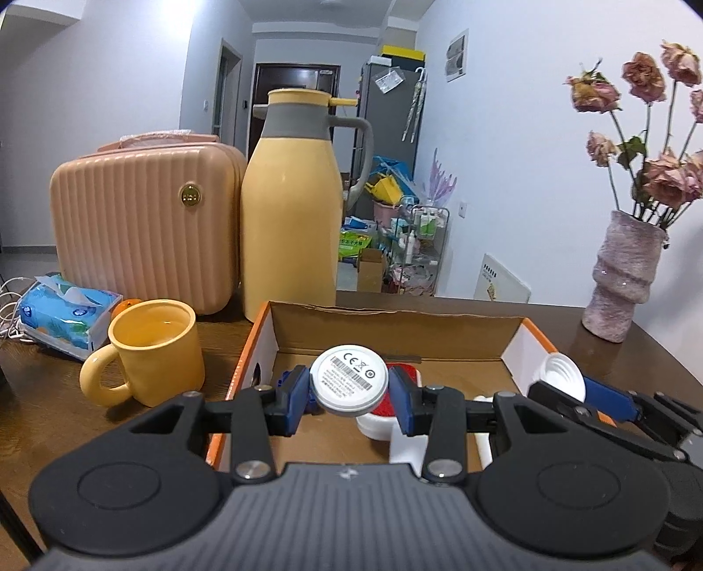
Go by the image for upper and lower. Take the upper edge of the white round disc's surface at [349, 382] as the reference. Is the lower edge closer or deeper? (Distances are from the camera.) Closer
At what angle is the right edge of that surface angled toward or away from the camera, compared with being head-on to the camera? 0°
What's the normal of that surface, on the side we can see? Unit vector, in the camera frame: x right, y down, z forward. x=0.00, y=-0.72, z=-0.69
